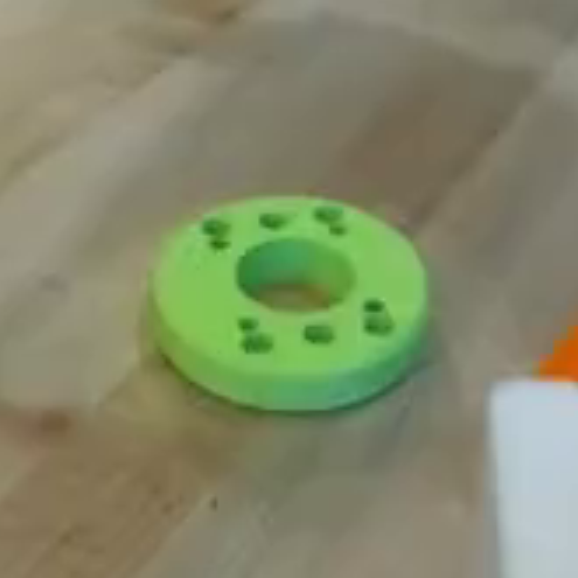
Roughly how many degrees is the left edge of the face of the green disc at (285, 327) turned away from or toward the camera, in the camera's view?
toward by 3 deg
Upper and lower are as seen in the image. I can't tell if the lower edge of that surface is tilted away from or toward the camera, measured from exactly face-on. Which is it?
toward
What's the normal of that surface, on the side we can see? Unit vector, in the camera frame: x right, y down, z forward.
x=0.04, y=-0.75, z=-0.66
